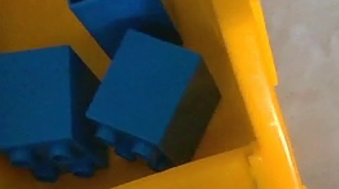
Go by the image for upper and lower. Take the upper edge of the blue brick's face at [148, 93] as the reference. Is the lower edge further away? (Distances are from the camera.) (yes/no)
no

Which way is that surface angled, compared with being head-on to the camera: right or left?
left

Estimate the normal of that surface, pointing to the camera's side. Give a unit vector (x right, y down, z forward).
(-0.29, -0.46, -0.84)

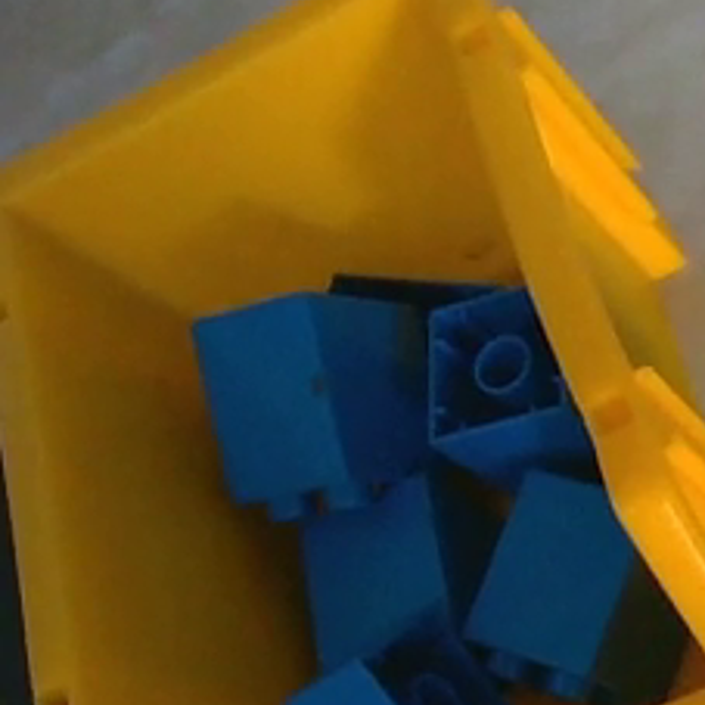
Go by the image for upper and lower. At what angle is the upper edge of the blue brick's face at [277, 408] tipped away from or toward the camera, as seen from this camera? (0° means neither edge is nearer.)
away from the camera by 1°

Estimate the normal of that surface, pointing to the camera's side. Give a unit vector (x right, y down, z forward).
(-0.64, -0.05, -0.77)

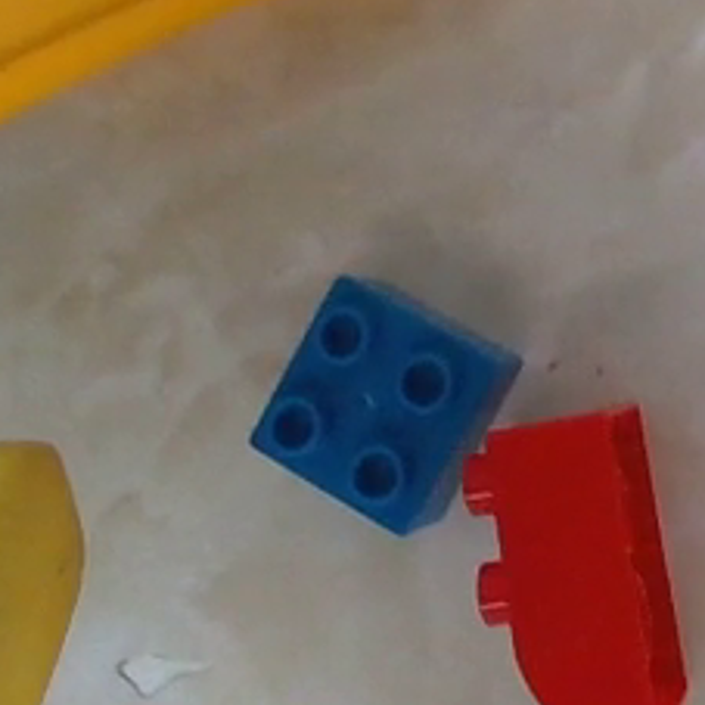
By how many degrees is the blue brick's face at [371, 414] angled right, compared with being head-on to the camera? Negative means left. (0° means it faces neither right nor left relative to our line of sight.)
-18

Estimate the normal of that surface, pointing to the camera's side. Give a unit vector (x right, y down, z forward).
(-0.32, 0.00, -0.95)

